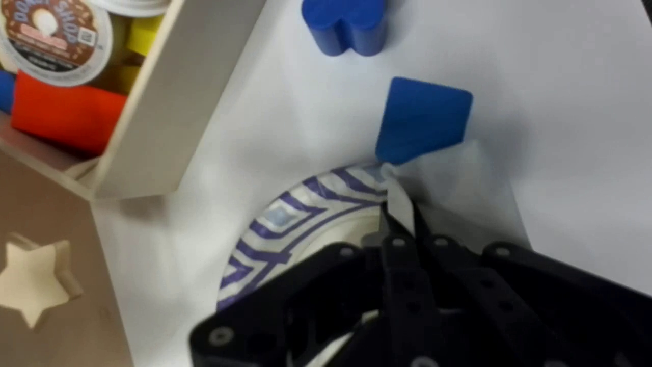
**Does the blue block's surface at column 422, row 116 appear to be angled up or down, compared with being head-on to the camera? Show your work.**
Normal (right, down, forward): x=-0.10, y=0.43, z=-0.90
Result: down

